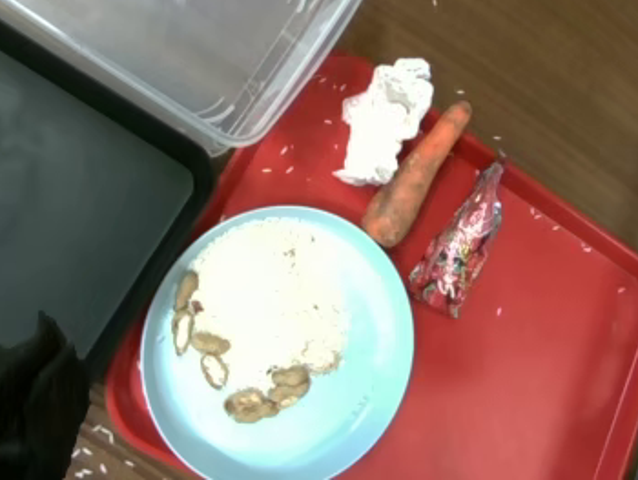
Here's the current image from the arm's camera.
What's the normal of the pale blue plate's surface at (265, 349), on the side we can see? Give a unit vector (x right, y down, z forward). (0.28, -0.01, -0.96)
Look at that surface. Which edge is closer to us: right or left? The left edge.
